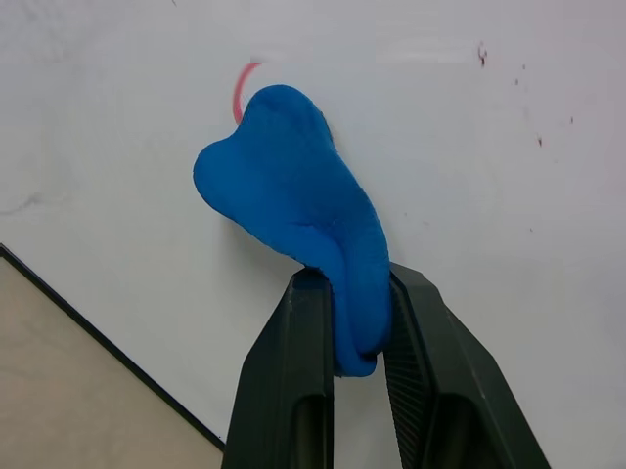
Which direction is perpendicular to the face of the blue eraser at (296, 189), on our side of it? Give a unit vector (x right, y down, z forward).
[-0.23, 0.01, -0.97]
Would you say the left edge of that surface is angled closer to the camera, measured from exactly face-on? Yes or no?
no
